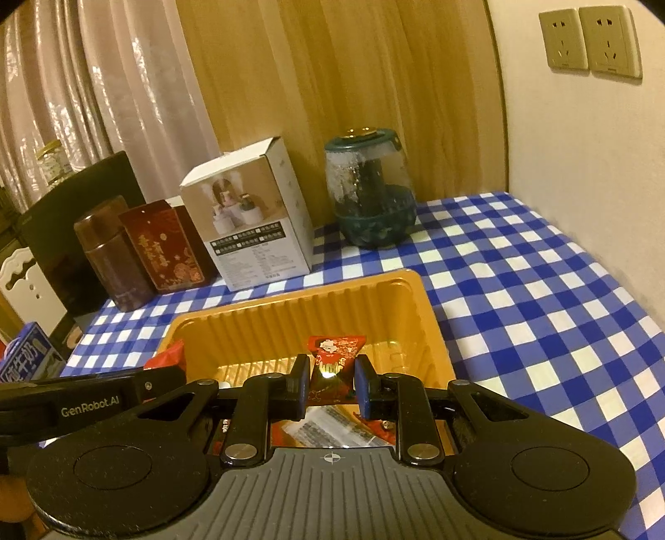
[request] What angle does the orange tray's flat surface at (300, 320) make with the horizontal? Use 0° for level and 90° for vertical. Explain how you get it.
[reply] Normal (right, down, forward): (-0.08, 0.32, -0.95)
Up: (-0.23, -0.81, -0.54)
Result: 74°.
